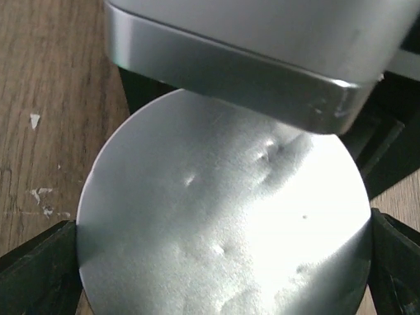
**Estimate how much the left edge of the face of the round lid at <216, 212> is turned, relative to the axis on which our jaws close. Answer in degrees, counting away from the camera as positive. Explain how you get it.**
Normal (right, down, forward): x=-0.04, y=-0.14, z=-0.99
Line between the fingertips: x=1.00, y=-0.01, z=-0.04
Result: 0

